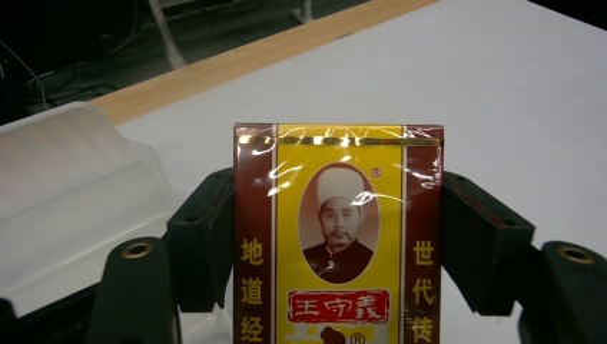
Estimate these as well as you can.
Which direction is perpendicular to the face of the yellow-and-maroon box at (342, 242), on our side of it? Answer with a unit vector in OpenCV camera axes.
(-0.02, -0.02, -1.00)

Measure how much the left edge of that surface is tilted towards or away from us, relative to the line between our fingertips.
1° away from us

